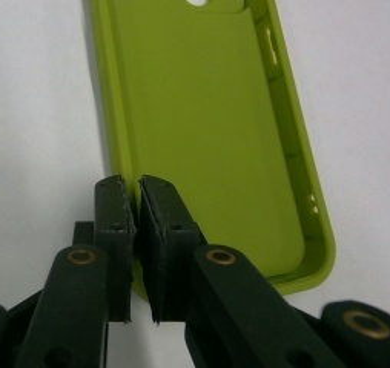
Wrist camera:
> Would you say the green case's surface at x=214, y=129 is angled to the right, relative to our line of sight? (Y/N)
Y
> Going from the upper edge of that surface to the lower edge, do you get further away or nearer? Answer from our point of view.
Nearer.
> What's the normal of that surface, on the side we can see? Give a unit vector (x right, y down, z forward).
(0.45, -0.21, -0.87)
